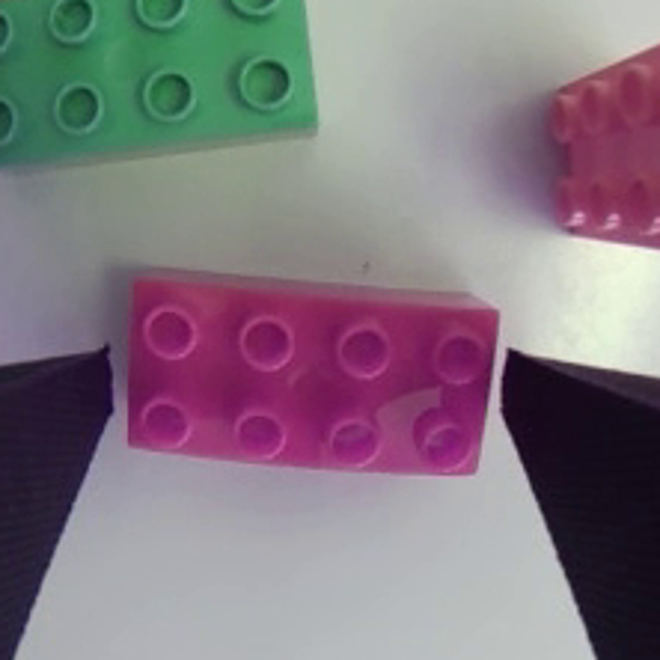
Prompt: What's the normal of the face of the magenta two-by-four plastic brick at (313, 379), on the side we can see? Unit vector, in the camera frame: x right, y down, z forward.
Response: (0.03, 0.18, -0.98)

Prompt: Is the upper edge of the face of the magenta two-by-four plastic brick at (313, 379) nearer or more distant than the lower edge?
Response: Nearer.

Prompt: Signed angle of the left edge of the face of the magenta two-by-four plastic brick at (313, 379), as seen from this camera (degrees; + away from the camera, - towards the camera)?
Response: 0

